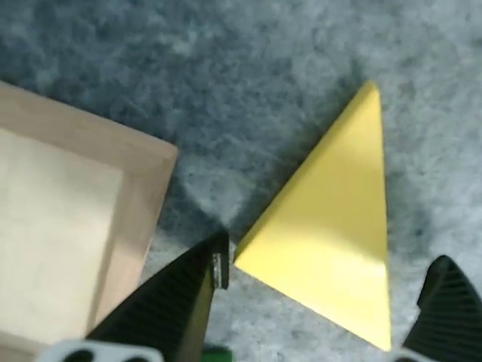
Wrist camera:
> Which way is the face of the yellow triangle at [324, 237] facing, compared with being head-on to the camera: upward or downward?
down
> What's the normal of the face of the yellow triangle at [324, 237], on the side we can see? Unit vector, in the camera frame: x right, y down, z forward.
[-0.11, 0.40, -0.91]
